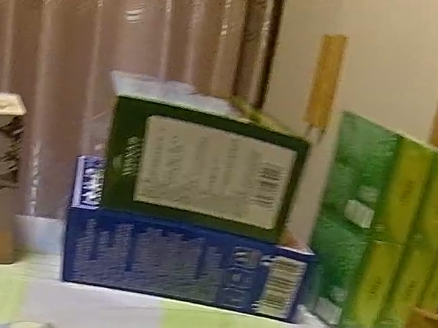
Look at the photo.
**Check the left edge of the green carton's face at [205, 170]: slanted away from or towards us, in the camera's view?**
towards

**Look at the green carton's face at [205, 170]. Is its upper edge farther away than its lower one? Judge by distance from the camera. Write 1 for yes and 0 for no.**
0

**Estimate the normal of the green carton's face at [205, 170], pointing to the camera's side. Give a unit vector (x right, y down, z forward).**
x=0.19, y=0.27, z=-0.94

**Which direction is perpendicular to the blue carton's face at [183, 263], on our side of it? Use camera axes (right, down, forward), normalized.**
x=0.20, y=0.23, z=-0.95

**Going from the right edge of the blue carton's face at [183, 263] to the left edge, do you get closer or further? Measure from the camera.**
closer

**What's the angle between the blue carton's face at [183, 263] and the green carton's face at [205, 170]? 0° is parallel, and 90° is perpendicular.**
3°

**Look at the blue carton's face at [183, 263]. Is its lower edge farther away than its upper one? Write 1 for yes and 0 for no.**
1

